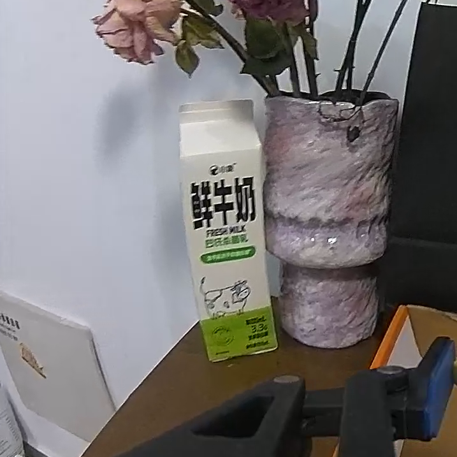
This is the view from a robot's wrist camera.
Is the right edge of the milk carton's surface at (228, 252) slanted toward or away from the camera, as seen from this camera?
Away.
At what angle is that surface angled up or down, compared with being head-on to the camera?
21° down.
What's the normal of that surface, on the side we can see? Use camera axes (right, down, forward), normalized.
x=0.13, y=0.31, z=-0.94
